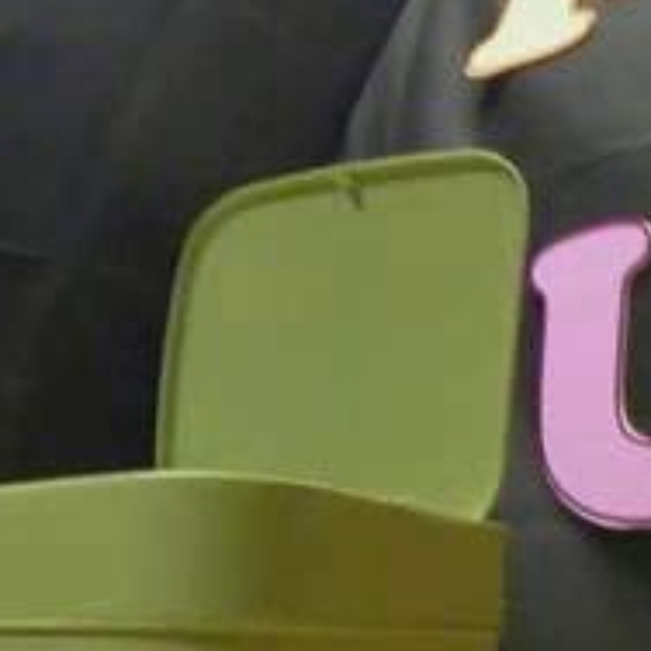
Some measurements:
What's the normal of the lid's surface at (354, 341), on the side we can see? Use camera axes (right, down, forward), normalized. (-0.50, -0.17, -0.85)
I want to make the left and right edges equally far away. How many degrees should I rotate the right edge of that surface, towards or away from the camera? Turn it away from the camera by 29 degrees
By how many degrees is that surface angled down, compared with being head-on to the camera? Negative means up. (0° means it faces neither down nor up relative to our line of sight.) -10
